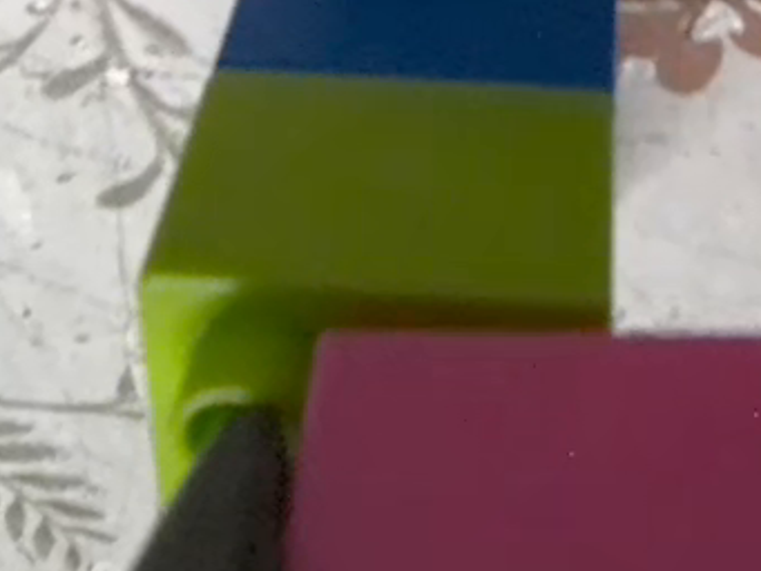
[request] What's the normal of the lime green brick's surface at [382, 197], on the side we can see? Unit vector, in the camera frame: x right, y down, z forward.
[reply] (-0.05, -0.63, -0.78)
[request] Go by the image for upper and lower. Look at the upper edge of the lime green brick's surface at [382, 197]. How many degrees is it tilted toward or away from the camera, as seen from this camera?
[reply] 42° away from the camera
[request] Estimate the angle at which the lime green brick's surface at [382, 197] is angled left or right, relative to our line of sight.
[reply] 3° left
